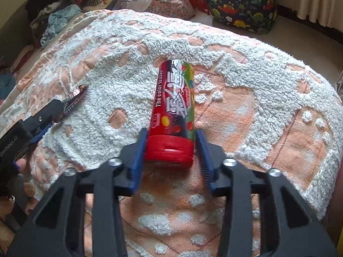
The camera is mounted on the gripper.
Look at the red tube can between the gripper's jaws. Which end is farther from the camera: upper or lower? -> Upper
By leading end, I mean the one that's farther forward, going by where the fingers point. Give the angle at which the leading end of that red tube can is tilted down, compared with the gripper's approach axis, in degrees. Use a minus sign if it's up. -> -41
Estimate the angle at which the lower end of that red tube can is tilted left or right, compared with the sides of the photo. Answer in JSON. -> {"direction": "left", "degrees": 5}
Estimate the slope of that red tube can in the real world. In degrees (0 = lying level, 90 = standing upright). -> 1°
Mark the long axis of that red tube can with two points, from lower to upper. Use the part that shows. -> [168, 166] and [177, 59]
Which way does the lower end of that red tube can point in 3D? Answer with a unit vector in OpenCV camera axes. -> x=-0.08, y=0.93, z=-0.37
